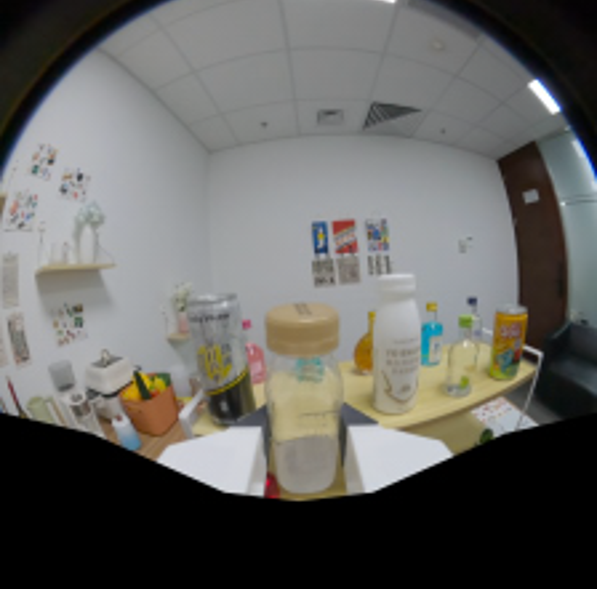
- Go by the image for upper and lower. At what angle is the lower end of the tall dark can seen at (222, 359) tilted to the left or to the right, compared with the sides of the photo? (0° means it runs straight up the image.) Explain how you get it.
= Ends: lower (238, 423); upper (211, 294)
Result: 12° to the right
